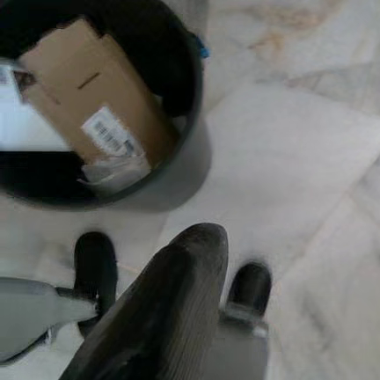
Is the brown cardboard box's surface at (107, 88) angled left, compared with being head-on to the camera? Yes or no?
No
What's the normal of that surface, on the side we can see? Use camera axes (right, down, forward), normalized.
[0.50, 0.14, -0.86]
